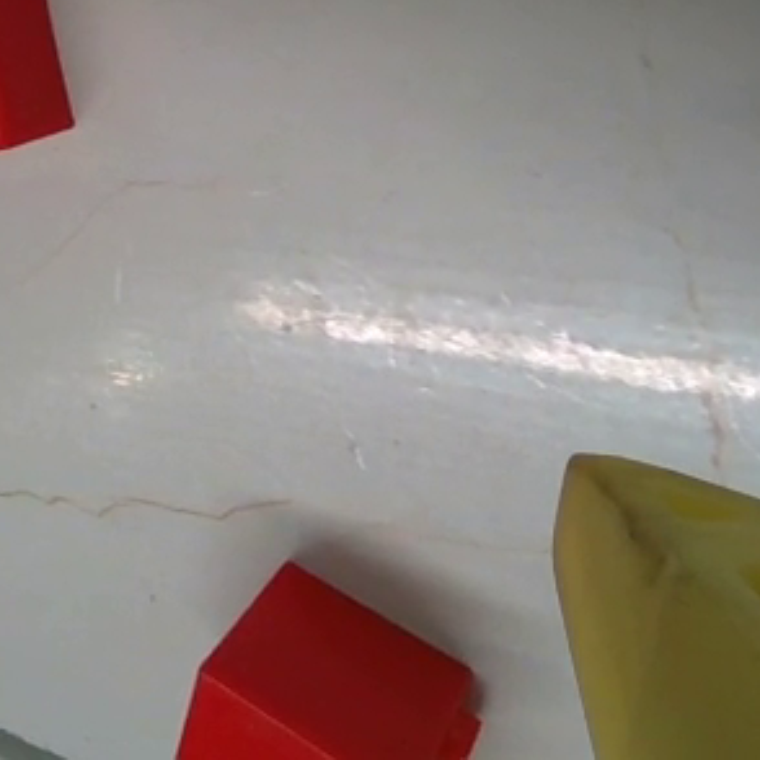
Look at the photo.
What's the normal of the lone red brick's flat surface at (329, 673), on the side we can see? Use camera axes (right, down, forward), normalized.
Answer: [0.25, -0.79, -0.57]
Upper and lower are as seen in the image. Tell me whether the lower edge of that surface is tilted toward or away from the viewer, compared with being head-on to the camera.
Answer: Toward.
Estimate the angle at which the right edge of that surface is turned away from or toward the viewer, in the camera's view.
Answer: 17 degrees away.
